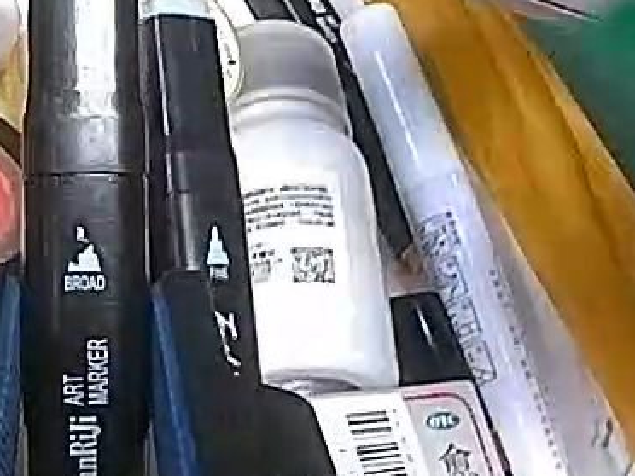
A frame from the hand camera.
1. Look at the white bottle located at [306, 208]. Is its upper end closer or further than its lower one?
Further
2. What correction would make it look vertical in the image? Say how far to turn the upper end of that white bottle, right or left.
Turn it 8 degrees right
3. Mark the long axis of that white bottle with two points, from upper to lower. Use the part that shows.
[275, 19] and [332, 398]
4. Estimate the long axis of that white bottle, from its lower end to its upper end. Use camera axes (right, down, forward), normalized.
(-0.13, -0.80, 0.59)
